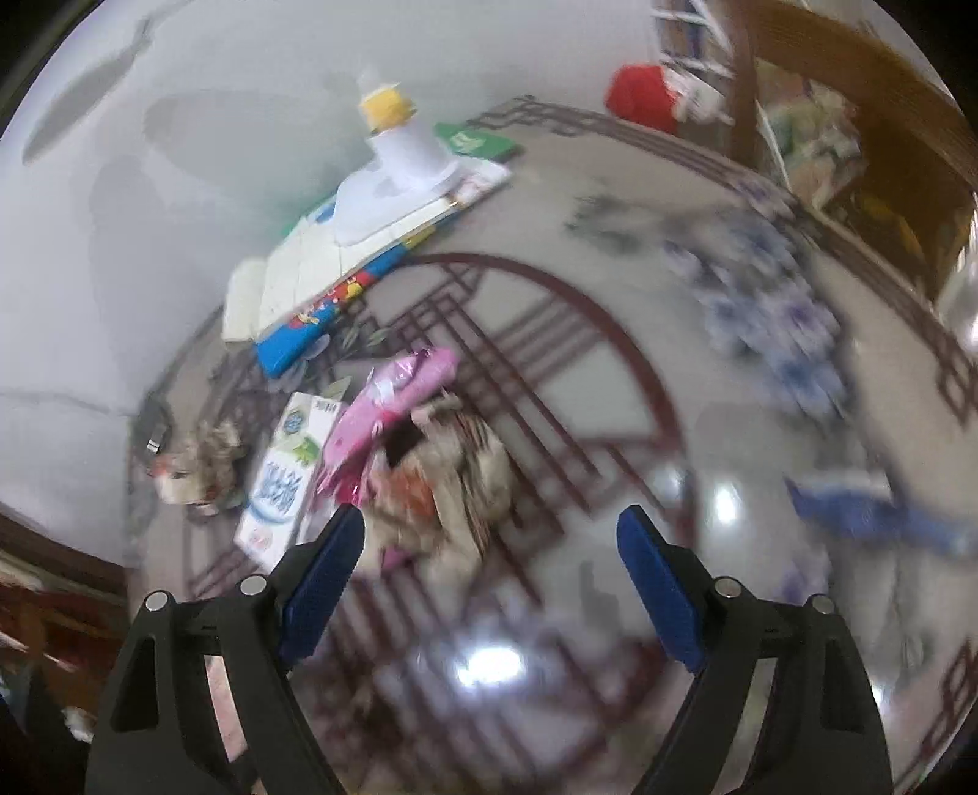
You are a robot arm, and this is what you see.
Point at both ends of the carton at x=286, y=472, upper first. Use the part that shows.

x=323, y=381 and x=256, y=564

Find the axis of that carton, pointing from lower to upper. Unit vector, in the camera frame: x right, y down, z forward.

x=0.29, y=-0.89, z=0.36

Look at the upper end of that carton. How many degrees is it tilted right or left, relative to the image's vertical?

right by 20 deg

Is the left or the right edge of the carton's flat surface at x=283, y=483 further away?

the left edge

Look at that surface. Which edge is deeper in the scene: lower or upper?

the upper edge

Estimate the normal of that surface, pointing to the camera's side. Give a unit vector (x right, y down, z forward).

x=-0.33, y=-0.44, z=-0.84

